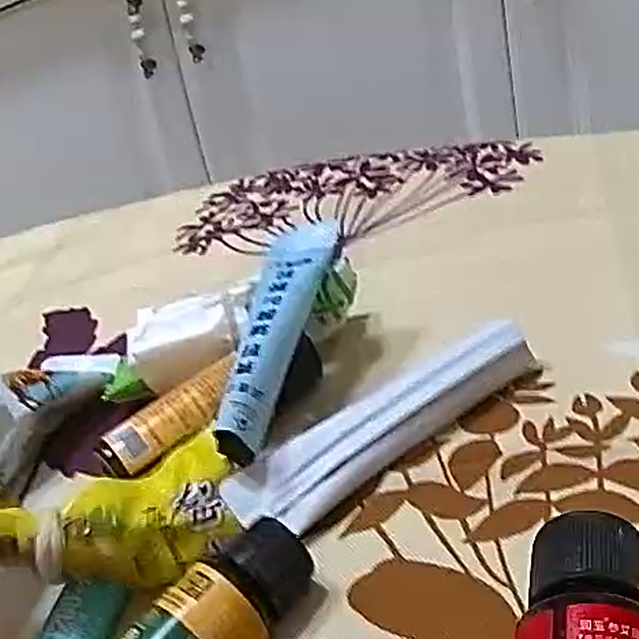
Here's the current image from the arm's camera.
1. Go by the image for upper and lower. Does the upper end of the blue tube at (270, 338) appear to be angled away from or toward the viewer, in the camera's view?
Away
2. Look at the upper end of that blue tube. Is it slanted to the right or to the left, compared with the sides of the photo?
Right
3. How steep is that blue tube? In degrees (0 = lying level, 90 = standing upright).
9°
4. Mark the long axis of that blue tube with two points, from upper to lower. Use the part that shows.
(316, 215) and (229, 463)
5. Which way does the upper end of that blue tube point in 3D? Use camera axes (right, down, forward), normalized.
x=0.21, y=-0.68, z=0.71
